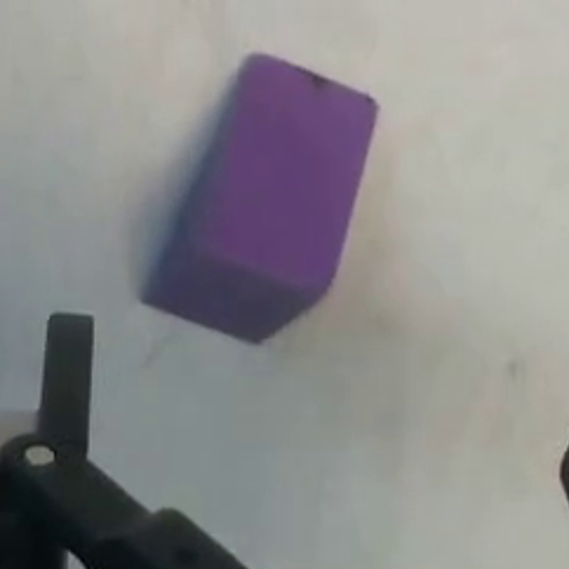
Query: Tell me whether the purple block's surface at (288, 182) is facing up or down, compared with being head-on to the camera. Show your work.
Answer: Normal (right, down, forward): [0.28, -0.23, -0.93]
Result: up
